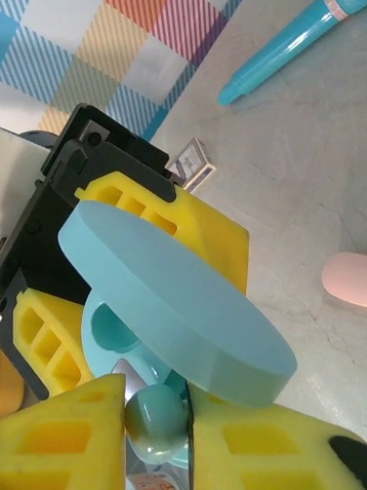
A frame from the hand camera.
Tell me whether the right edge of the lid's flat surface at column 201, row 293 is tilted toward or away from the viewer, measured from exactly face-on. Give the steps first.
Normal (right, down, forward): (0.54, -0.79, -0.30)
Result: Away.
